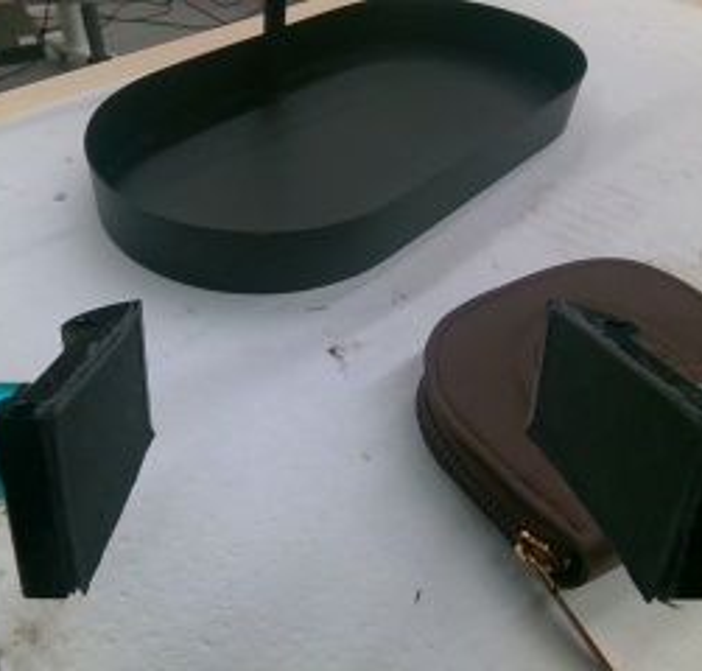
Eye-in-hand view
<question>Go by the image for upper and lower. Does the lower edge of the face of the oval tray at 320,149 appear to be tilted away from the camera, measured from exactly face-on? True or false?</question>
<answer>false</answer>
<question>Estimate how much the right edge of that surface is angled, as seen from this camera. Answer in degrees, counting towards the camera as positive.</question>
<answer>-6</answer>
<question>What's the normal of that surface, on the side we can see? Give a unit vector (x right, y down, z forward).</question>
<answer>[0.10, -0.68, -0.73]</answer>
